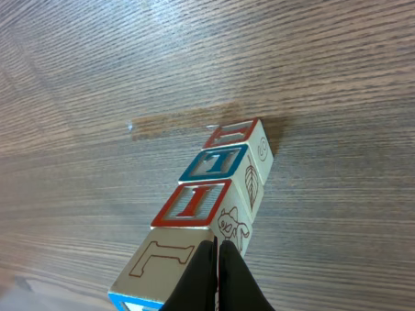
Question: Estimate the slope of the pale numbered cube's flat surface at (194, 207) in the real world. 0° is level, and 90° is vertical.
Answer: 90 degrees

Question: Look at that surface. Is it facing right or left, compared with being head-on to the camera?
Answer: left

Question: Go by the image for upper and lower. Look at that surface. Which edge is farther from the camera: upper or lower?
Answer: upper

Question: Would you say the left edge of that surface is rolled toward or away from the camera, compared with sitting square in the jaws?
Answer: away

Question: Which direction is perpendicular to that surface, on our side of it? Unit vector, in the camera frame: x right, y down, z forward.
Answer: x=-0.36, y=-0.83, z=-0.42

